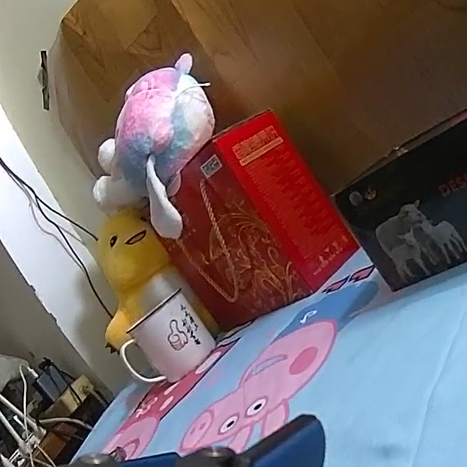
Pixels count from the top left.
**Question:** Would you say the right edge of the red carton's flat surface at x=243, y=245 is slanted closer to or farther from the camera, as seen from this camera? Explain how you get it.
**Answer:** Normal (right, down, forward): (-0.63, 0.46, -0.62)
Result: closer

